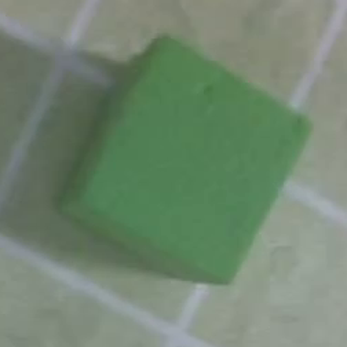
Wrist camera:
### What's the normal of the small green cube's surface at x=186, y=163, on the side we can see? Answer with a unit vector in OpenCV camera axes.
(0.23, -0.10, -0.97)

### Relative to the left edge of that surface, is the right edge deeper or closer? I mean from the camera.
deeper

